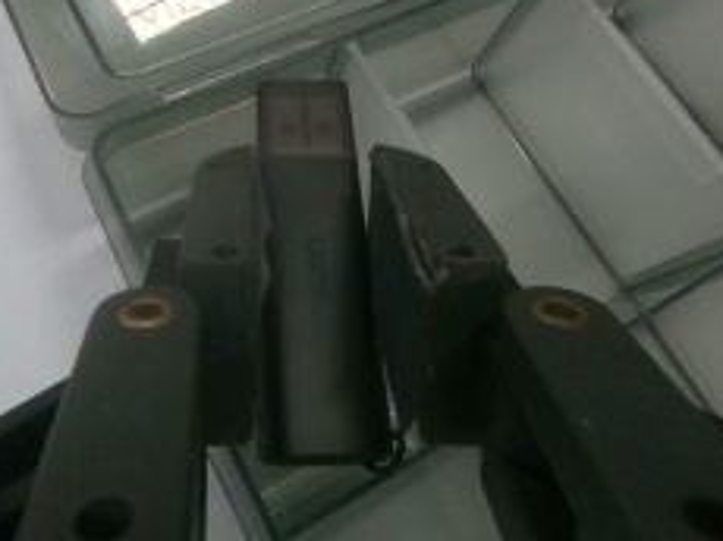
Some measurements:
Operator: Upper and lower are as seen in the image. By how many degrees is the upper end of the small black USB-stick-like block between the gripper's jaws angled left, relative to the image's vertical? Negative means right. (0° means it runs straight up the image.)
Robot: 3
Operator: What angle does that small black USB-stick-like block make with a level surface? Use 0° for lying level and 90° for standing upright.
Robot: 5°.
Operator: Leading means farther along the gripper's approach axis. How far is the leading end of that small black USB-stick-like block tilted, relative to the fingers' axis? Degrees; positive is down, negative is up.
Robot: -44
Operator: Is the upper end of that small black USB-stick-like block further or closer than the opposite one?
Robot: Further.
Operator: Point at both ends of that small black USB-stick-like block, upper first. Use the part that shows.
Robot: column 304, row 80 and column 327, row 462
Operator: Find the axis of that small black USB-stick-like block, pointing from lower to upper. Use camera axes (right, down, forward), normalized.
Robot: [-0.08, -0.94, 0.33]
